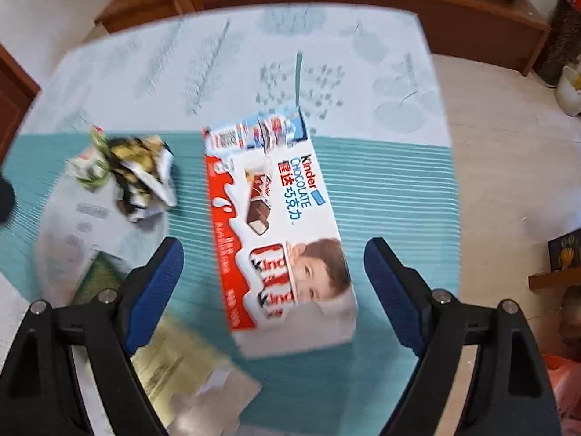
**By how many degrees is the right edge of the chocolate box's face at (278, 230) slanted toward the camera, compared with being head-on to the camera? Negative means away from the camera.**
8

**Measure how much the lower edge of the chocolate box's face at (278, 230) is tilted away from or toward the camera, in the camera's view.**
toward the camera by 12°

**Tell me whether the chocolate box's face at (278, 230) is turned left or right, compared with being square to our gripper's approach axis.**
left

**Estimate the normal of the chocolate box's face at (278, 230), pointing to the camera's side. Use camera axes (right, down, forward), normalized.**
x=-0.10, y=-0.26, z=-0.96

